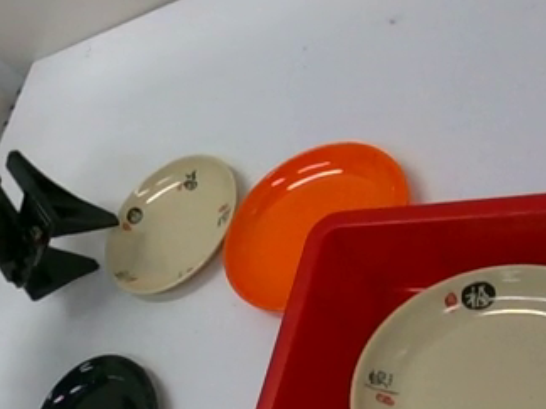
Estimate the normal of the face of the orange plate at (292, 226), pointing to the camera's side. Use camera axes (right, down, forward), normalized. [-0.47, -0.53, -0.71]
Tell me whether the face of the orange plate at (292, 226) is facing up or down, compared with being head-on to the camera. Up
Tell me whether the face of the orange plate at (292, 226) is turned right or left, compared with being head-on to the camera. Left
